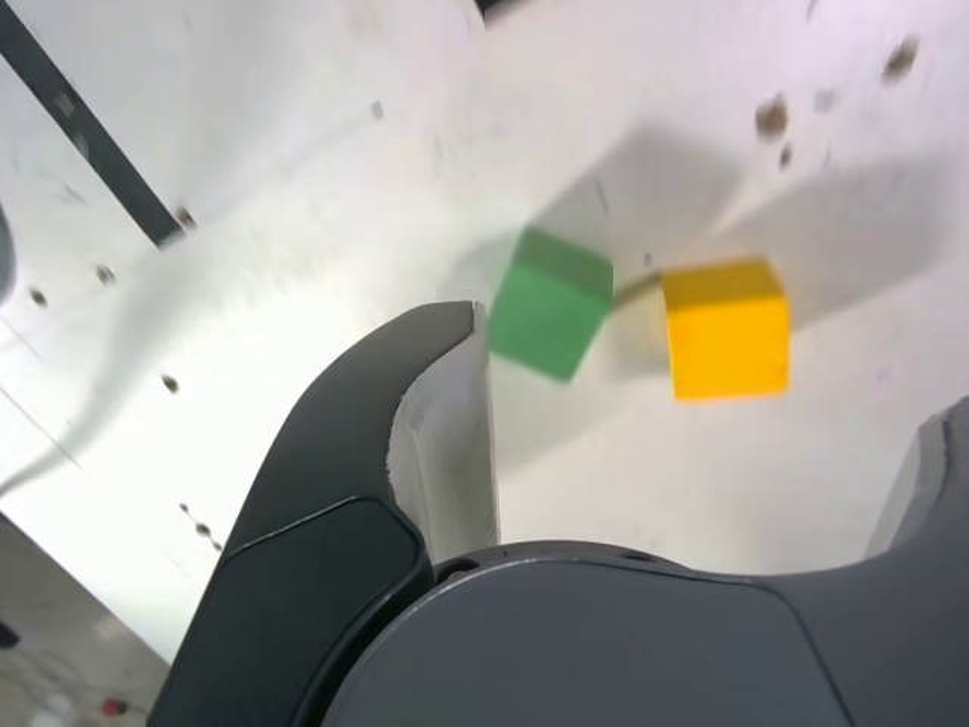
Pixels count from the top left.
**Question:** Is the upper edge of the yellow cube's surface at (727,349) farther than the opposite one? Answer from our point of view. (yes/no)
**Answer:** No.

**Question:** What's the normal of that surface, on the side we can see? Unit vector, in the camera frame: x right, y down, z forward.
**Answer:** x=-0.21, y=0.45, z=-0.87

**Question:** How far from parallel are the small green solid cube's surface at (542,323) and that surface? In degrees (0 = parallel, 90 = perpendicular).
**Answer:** 2°.

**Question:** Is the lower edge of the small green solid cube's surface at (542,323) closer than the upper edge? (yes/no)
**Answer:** No.

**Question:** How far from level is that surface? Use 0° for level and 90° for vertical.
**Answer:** 2°.

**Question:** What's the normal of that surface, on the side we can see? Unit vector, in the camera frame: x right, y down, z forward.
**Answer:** x=-0.21, y=0.47, z=-0.86

